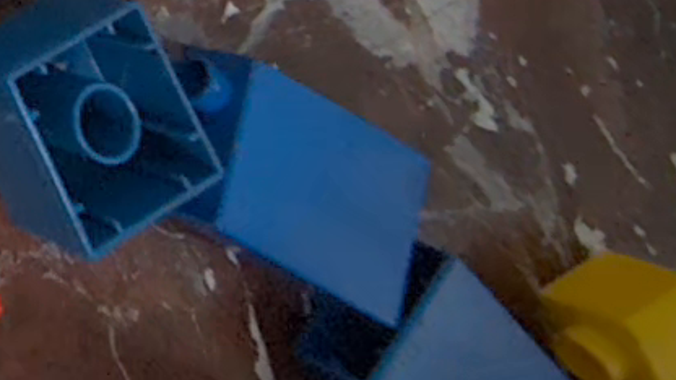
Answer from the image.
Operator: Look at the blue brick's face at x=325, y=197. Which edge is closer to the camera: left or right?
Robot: Left
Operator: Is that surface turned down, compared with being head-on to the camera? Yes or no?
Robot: Yes
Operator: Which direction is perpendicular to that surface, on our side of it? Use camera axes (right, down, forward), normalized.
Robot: [0.72, 0.12, -0.68]
